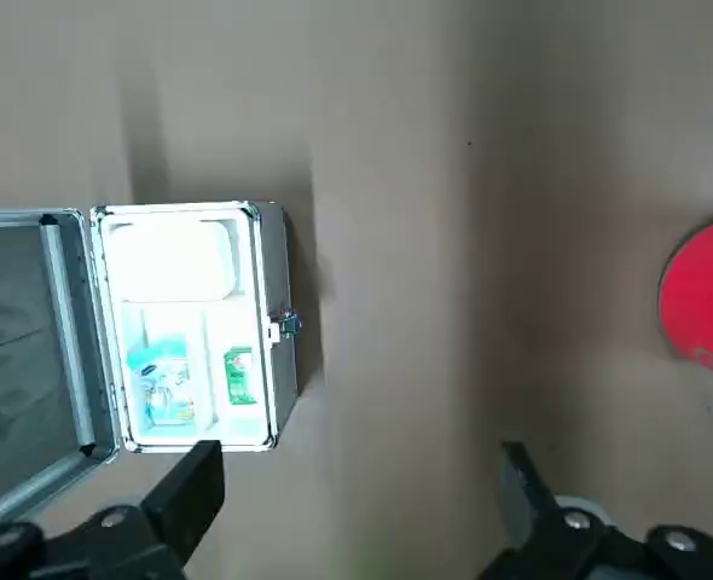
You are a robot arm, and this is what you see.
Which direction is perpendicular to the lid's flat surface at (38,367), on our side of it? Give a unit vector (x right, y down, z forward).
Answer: (0.98, -0.01, -0.20)
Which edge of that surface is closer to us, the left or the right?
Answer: Left
